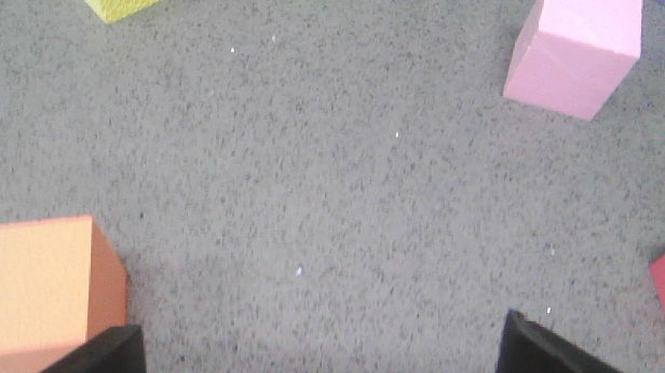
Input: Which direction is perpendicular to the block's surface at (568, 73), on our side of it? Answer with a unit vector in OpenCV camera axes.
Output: (-0.32, 0.78, -0.54)
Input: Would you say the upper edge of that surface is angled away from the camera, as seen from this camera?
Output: No.
